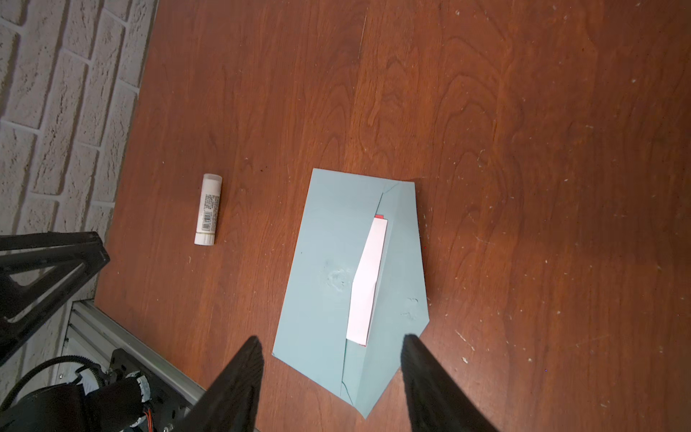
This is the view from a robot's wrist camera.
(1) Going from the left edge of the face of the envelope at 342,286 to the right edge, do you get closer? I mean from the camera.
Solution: Yes
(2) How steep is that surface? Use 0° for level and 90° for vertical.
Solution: 0°
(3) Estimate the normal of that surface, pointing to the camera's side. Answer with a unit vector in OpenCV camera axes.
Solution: x=-0.39, y=-0.11, z=-0.91
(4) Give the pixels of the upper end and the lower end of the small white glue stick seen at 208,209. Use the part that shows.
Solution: 214,174 and 203,245
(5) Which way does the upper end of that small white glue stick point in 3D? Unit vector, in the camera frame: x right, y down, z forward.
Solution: x=0.10, y=-0.99, z=0.09
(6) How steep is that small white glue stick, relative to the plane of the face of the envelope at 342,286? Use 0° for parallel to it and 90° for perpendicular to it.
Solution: 1°
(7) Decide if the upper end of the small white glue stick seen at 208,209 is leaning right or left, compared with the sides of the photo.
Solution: Right
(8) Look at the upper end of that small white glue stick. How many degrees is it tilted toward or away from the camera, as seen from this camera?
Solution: 3° away
